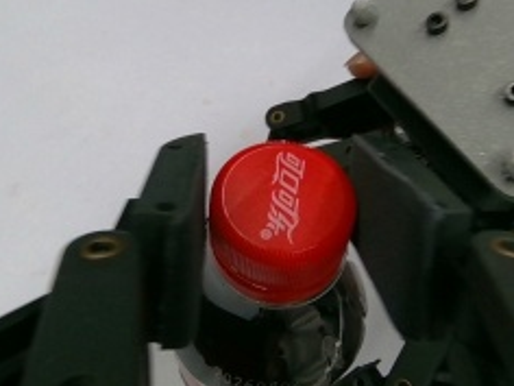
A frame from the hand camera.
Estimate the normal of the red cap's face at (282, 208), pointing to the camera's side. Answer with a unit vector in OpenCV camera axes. x=0.07, y=-0.52, z=-0.85
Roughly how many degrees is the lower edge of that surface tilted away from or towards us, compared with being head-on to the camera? Towards us by 30°.
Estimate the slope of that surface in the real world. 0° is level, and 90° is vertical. 3°.
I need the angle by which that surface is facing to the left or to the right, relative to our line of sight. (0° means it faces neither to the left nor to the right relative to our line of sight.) To the right by 8°.
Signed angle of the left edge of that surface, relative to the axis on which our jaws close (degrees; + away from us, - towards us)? -3
